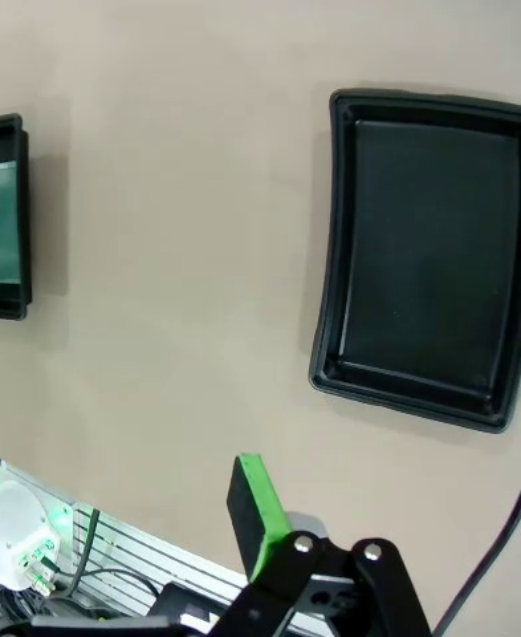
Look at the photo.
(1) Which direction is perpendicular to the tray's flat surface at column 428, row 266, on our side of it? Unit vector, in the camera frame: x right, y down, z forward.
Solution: (-0.35, 0.14, -0.93)
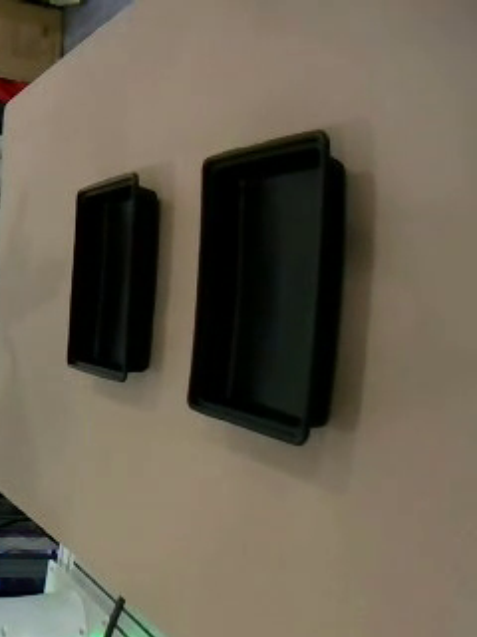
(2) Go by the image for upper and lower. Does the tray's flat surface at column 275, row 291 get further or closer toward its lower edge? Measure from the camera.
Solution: closer
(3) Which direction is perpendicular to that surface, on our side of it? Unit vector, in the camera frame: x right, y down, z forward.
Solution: (-0.79, -0.11, -0.60)
